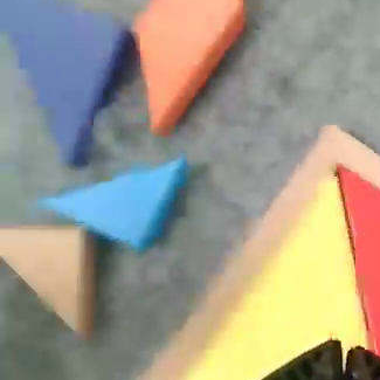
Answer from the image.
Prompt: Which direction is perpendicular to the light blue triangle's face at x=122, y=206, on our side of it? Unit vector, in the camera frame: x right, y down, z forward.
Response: [-0.26, -0.24, -0.94]

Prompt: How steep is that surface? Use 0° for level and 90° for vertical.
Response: 0°.

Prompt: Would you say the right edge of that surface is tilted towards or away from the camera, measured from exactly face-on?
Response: Towards the camera.

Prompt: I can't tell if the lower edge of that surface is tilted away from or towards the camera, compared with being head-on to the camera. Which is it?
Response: Towards the camera.

